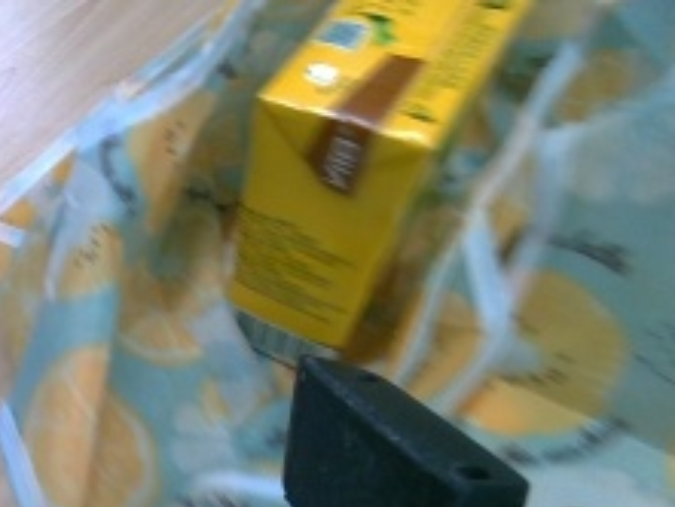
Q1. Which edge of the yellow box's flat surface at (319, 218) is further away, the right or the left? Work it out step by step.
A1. Normal (right, down, forward): [-0.36, 0.65, -0.67]
Result: Left.

